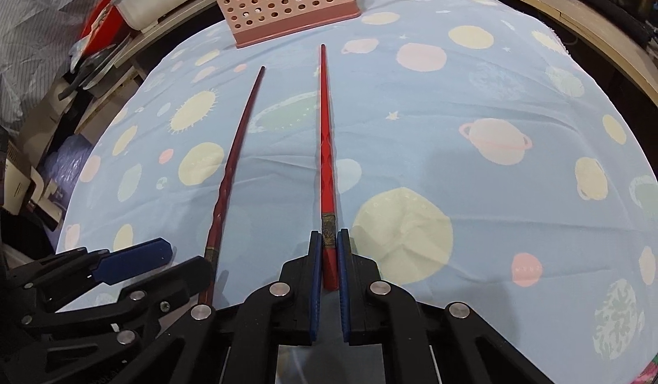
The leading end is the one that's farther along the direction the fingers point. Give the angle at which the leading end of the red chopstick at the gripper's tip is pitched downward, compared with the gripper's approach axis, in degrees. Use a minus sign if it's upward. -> -39
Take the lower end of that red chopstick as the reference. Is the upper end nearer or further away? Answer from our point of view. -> Further away.
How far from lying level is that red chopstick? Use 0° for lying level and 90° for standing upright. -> 1 degree.
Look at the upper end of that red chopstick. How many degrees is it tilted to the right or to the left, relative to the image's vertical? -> 2 degrees to the left.
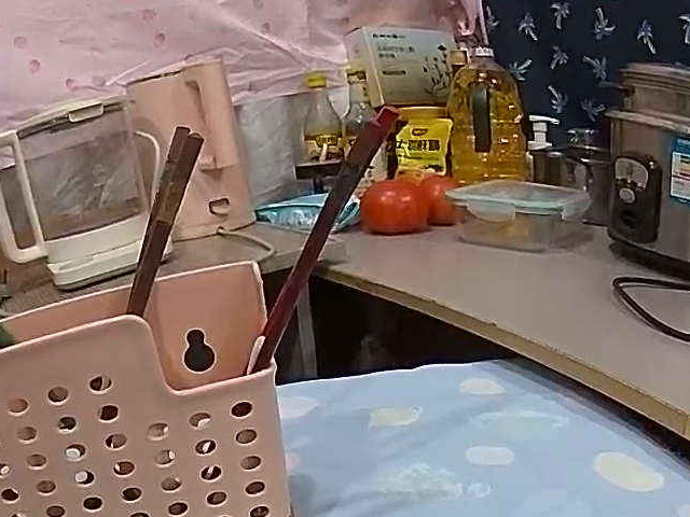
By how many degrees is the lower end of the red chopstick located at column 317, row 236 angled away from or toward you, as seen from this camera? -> 8 degrees away from me.
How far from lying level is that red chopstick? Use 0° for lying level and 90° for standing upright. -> 60 degrees.
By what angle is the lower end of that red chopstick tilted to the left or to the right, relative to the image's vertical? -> 27 degrees to the left.
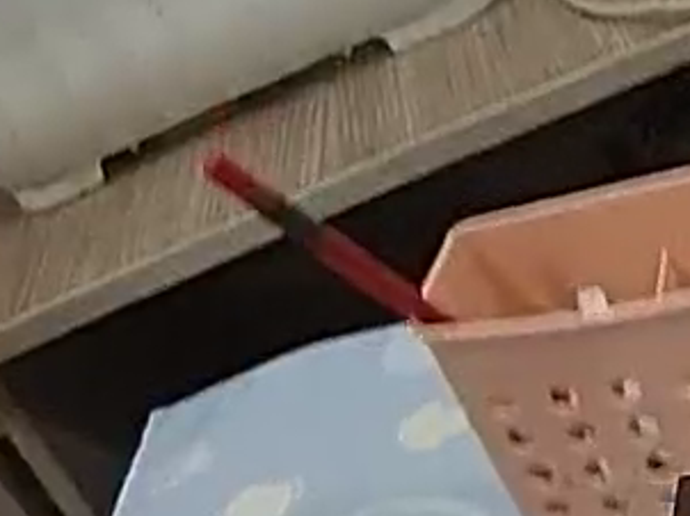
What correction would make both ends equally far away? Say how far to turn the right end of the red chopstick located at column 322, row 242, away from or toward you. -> Turn it 24 degrees toward me.
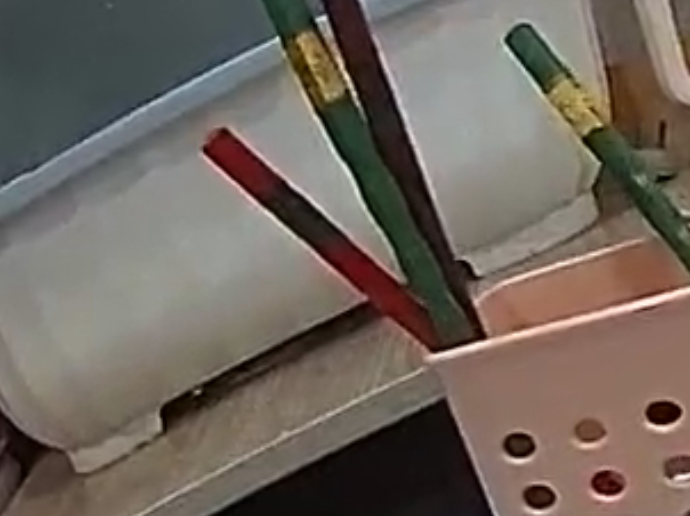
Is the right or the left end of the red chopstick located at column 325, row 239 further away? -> The right end.
